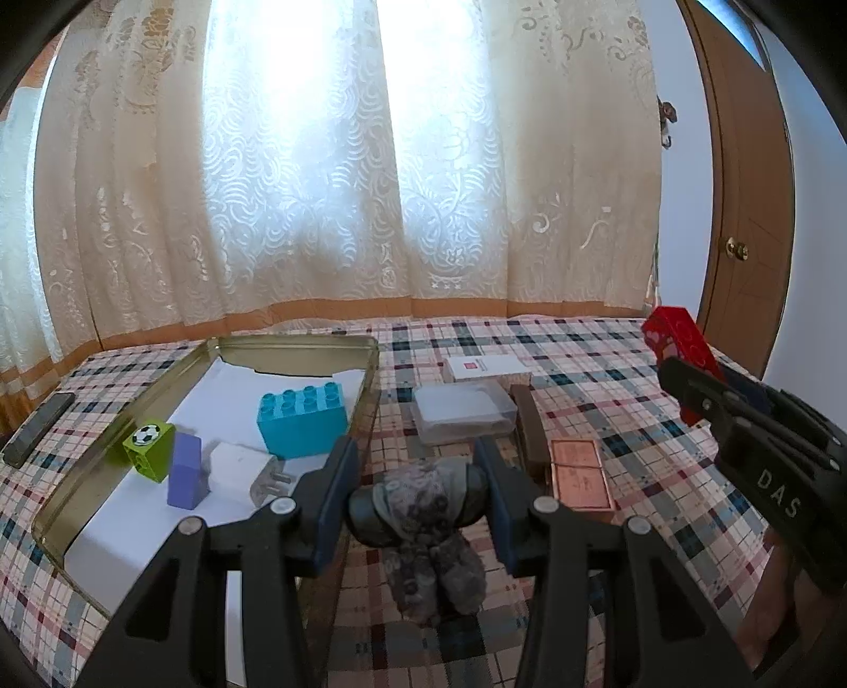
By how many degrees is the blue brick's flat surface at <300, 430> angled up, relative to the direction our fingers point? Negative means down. -11
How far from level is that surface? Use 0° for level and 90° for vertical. 88°
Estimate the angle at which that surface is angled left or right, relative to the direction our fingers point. 16° right
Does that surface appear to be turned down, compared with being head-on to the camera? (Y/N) Y
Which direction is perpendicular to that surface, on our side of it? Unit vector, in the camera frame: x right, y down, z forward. x=0.30, y=0.37, z=-0.88
